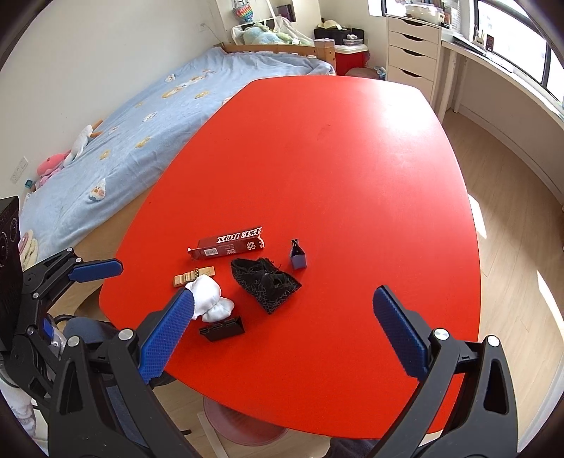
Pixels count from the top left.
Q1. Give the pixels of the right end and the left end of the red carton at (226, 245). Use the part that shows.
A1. (264, 237) and (188, 253)

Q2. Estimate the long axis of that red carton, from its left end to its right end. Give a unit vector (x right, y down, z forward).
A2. x=0.97, y=-0.21, z=-0.06

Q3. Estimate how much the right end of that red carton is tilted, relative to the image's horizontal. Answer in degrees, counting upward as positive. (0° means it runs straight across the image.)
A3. 12

